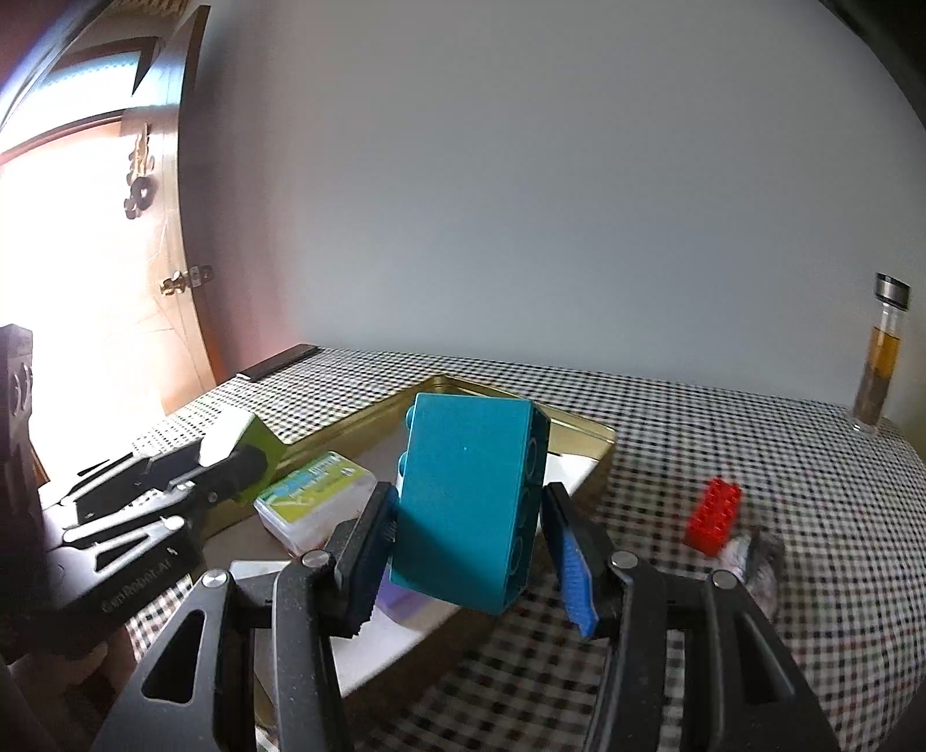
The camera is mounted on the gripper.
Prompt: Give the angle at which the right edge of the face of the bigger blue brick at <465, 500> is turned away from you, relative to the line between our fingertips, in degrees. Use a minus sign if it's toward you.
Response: -20

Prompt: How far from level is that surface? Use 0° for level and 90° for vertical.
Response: 53°.

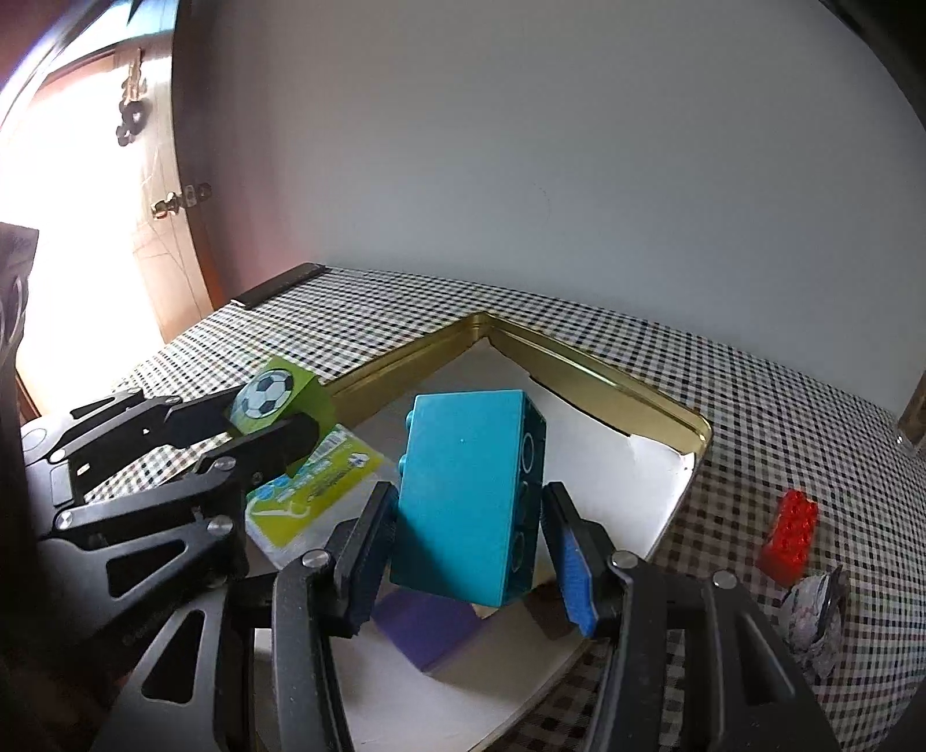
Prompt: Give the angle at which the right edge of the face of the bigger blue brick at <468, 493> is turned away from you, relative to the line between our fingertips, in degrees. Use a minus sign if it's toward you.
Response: -24

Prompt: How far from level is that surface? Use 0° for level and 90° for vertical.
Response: 35°.

